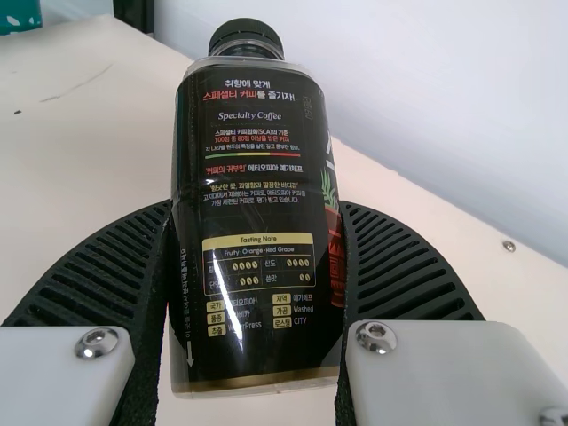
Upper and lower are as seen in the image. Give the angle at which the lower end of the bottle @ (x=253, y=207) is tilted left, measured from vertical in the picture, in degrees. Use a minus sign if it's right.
-3
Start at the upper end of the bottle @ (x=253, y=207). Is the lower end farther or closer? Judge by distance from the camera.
closer
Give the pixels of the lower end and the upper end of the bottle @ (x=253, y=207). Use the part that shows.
(x=263, y=392) and (x=244, y=18)
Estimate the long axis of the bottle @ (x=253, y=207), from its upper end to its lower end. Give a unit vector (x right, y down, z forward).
x=0.08, y=0.96, z=-0.29
